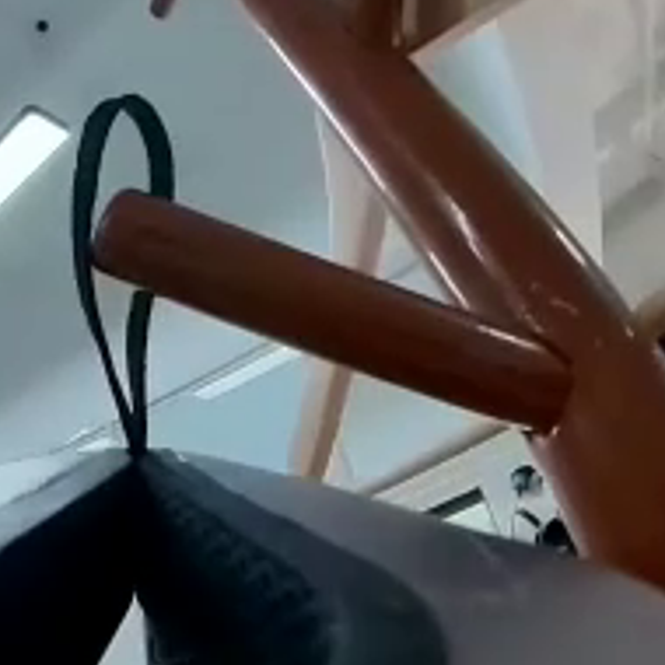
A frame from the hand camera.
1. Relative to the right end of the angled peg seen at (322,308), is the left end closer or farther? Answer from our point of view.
Closer
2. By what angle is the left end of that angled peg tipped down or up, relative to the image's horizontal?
21 degrees up
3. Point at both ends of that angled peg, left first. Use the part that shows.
(101,221) and (567,399)
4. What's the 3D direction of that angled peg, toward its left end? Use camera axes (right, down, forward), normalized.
(-0.89, -0.34, -0.29)
